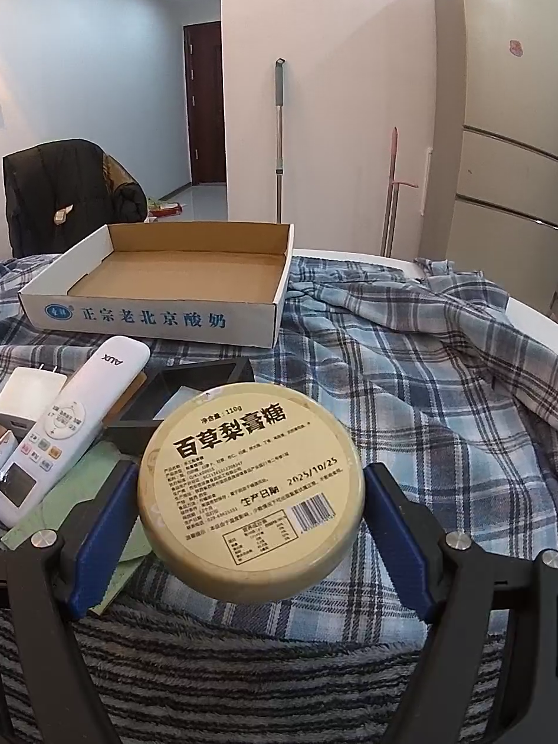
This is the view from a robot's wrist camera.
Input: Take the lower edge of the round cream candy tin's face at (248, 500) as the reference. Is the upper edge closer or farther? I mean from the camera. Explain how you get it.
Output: Normal (right, down, forward): x=0.05, y=-0.66, z=-0.75
Result: farther
